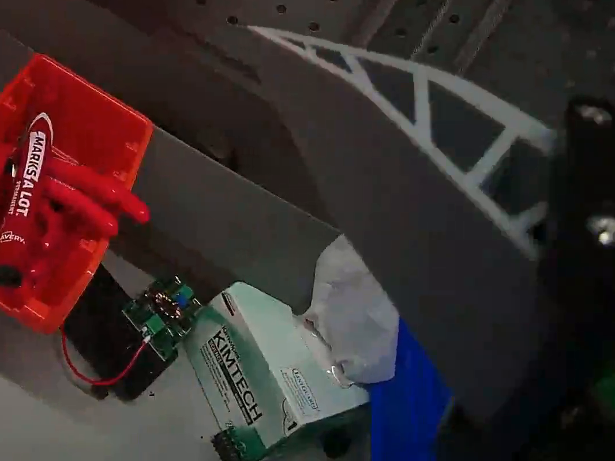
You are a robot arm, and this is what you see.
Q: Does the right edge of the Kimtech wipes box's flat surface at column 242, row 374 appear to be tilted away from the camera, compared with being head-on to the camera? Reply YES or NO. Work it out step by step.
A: Normal (right, down, forward): [-0.64, 0.06, -0.77]
Result: NO
